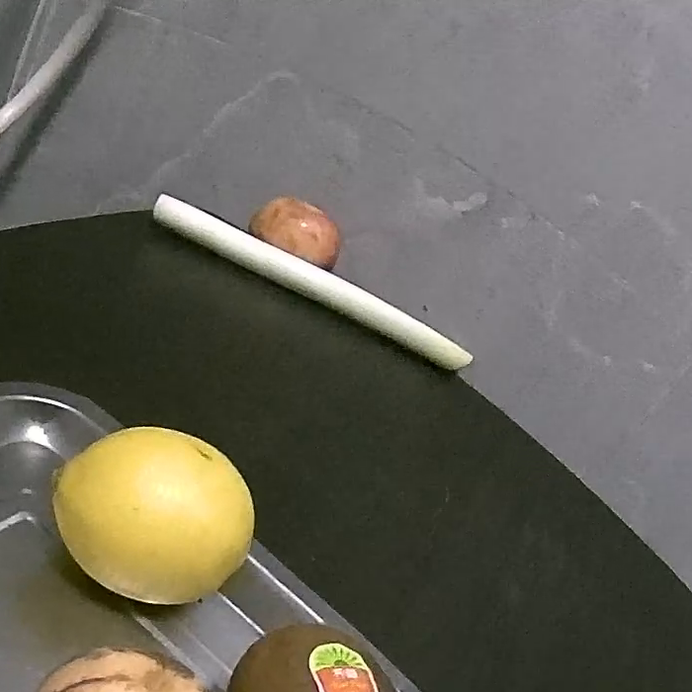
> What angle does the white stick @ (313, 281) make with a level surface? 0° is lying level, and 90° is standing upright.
0°.
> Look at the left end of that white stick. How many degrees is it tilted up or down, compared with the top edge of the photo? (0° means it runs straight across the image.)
27° up.
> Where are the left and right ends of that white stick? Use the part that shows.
(152, 209) and (466, 367)
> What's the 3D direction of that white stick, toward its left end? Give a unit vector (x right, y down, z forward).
[-0.87, -0.47, -0.15]
